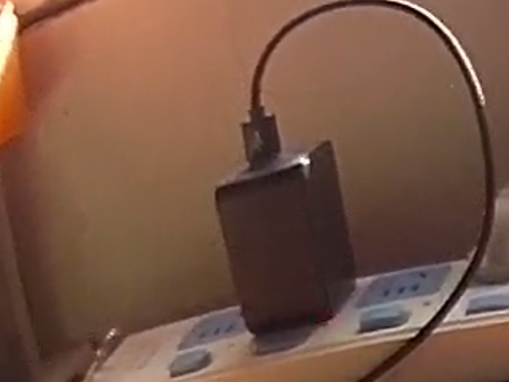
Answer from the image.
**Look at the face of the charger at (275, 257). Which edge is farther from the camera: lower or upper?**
the lower edge

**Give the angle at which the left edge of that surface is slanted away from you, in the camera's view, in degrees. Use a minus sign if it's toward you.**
14

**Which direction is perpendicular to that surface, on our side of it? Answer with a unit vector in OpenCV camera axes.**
x=-0.26, y=0.29, z=-0.92

